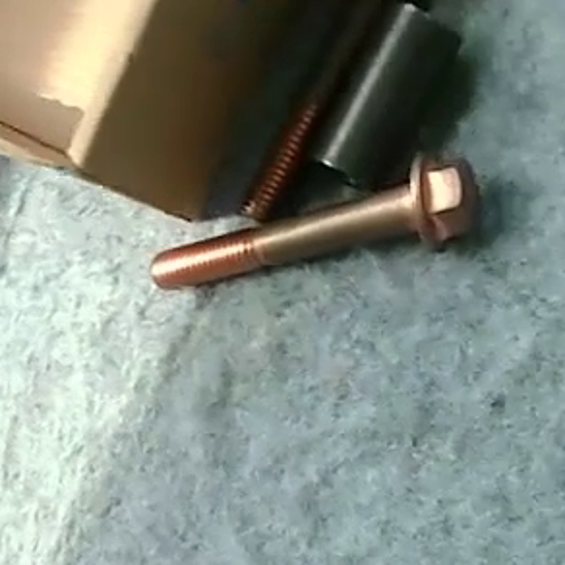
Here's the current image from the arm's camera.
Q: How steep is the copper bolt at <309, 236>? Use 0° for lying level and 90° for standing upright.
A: 6 deg
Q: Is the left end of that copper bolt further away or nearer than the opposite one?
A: further away
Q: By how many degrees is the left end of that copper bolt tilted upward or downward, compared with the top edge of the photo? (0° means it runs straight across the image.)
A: 15 deg downward
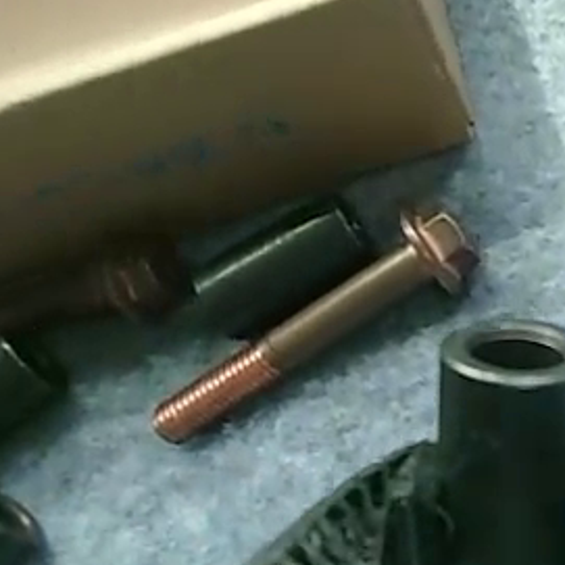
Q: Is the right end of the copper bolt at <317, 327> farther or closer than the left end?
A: closer
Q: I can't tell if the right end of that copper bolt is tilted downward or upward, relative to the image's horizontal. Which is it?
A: upward
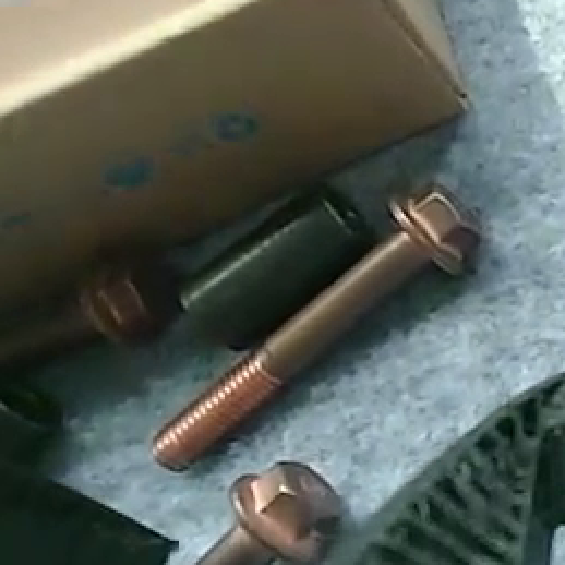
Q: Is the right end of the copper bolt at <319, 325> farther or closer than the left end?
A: closer
